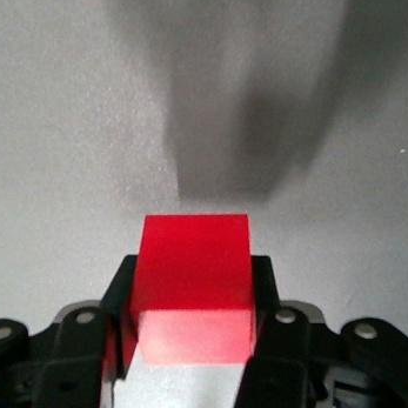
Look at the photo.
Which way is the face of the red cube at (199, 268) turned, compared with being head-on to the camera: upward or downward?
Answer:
upward
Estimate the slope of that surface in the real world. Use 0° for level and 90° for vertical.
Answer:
87°
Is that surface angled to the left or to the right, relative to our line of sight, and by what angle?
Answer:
to the left by 2°
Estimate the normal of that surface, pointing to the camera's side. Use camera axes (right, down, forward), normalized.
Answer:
x=-0.03, y=-0.64, z=-0.77
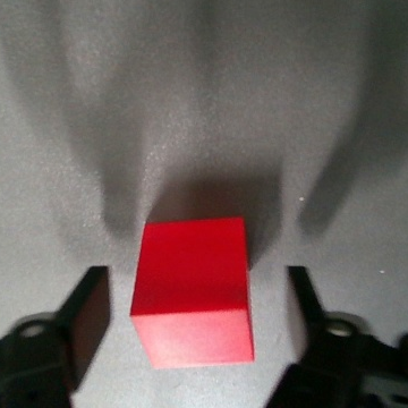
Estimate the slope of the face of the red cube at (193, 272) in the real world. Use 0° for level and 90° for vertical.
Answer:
90°
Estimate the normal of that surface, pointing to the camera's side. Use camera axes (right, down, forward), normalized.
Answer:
x=-0.13, y=-0.69, z=-0.71
